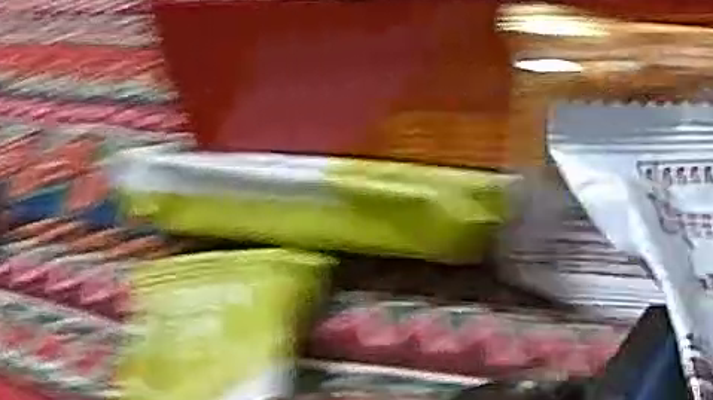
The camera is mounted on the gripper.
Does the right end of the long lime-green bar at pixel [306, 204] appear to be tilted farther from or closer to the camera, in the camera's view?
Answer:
closer
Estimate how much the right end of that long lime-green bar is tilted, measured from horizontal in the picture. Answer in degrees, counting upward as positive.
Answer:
-5
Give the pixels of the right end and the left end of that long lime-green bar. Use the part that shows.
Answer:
[509, 222] and [106, 183]
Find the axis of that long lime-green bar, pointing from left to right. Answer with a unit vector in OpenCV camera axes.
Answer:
x=0.84, y=0.06, z=-0.54
